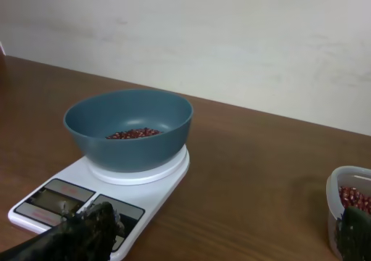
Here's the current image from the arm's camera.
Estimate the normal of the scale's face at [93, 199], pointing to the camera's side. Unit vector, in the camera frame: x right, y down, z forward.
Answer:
(-0.03, -0.82, -0.57)
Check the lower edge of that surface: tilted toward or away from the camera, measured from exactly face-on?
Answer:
Toward the camera.
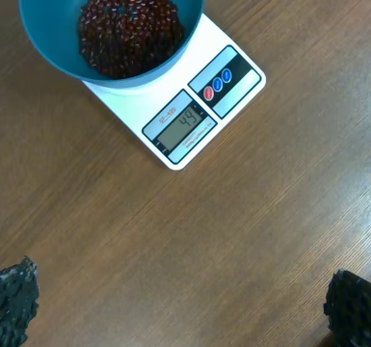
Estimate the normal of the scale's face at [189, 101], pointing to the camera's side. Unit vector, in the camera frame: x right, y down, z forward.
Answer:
(0.04, -0.01, -1.00)
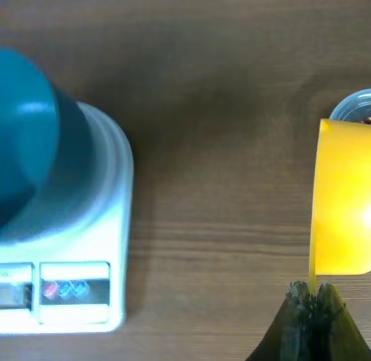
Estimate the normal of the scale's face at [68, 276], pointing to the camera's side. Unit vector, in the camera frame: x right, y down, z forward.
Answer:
(-0.42, -0.12, -0.90)
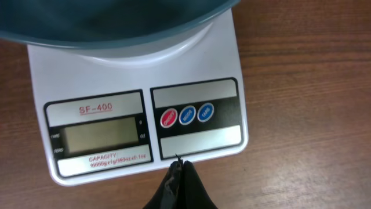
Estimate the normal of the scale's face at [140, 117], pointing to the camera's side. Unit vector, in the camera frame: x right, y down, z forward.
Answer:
(0.14, 0.05, -0.99)
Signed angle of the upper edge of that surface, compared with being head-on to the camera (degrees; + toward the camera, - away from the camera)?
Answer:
7
